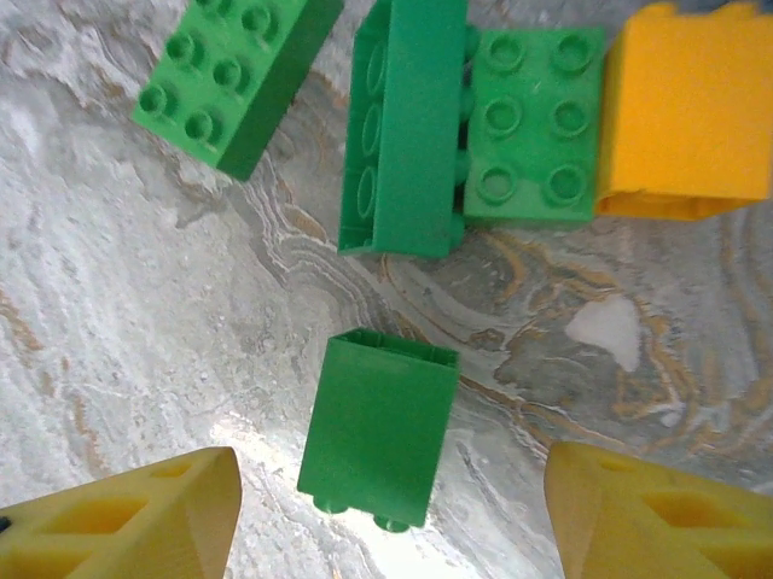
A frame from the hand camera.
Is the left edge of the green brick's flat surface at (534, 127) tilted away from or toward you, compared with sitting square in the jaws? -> Away
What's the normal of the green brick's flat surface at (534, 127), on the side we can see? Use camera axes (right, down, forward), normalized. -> (-0.17, 0.01, -0.99)
